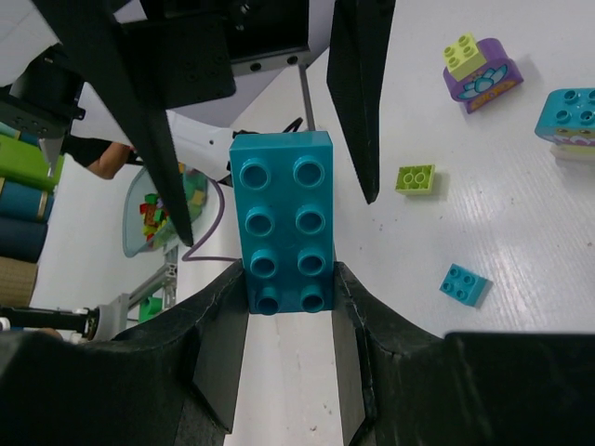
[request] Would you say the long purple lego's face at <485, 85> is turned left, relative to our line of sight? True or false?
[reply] false
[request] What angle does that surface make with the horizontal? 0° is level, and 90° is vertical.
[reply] 89 deg
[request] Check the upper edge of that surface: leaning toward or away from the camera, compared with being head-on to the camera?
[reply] toward
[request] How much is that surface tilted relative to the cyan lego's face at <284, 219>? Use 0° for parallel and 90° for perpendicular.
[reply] 38 deg
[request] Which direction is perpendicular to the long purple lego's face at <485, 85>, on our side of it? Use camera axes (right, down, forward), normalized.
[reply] x=0.08, y=0.89, z=-0.45
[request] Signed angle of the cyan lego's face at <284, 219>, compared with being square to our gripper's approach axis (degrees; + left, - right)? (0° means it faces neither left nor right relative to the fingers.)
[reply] -2
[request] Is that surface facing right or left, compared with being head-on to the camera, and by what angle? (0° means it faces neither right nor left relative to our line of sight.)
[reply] left by 2 deg
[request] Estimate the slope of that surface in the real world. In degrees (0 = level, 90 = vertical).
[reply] 62 deg
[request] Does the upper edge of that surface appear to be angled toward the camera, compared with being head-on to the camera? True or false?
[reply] true
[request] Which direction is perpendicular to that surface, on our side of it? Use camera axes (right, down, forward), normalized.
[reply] x=0.00, y=0.43, z=-0.90
